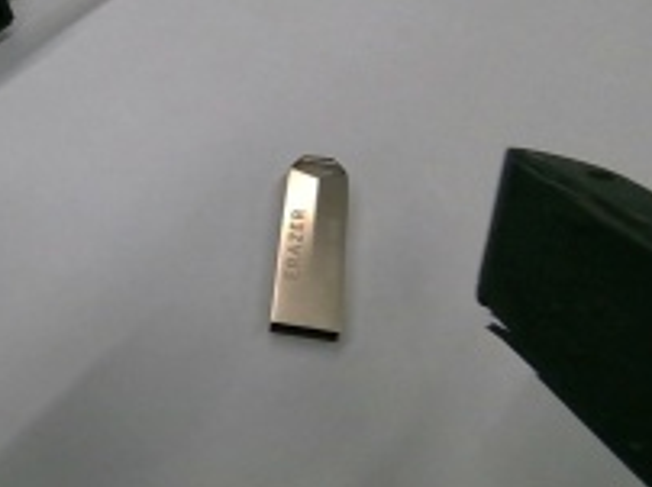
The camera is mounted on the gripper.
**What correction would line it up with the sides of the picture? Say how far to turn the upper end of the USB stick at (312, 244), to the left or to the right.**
turn it to the left by 4°

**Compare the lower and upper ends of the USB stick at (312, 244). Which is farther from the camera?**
the upper end

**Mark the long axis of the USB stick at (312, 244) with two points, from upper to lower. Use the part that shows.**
(318, 157) and (305, 333)

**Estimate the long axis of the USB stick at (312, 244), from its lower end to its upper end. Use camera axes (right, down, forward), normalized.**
[0.06, -0.85, 0.53]

